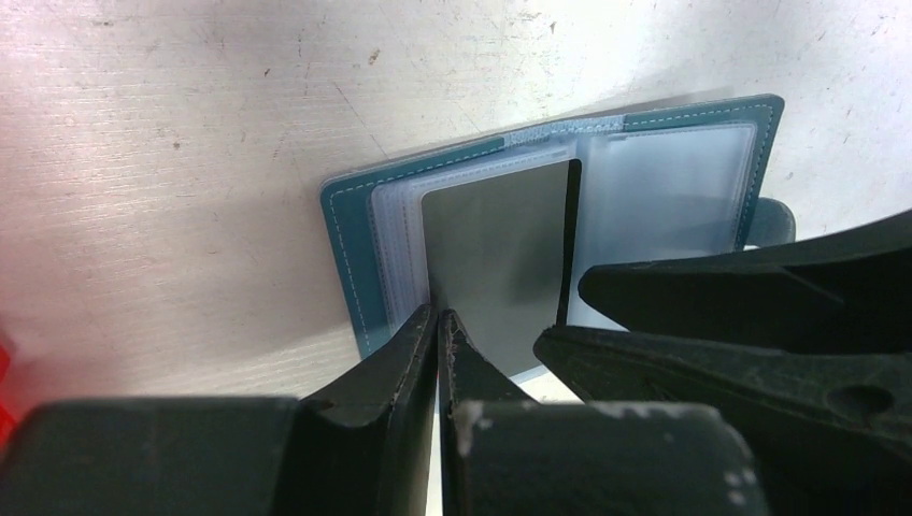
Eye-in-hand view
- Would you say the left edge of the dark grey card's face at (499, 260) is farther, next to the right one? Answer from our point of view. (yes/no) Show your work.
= Normal (right, down, forward): [0.33, 0.44, -0.83]
Result: No.
